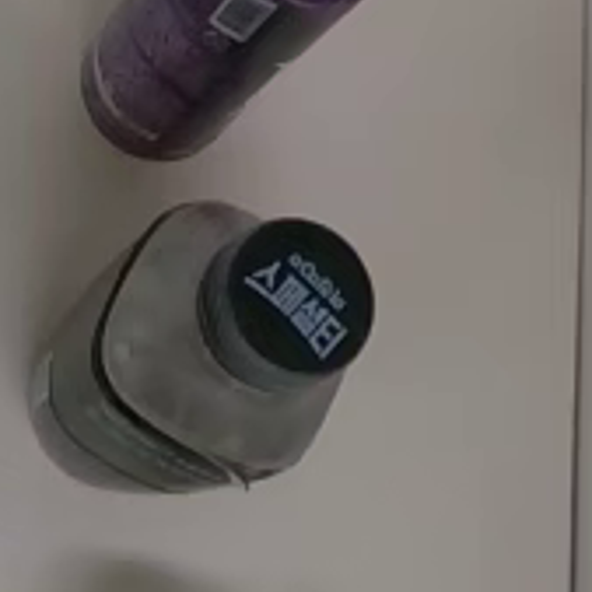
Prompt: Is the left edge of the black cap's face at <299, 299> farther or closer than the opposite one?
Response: Closer

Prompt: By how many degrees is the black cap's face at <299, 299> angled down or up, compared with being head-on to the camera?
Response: 14 degrees up

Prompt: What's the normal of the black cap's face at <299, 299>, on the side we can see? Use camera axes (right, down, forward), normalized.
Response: [0.35, -0.22, -0.91]

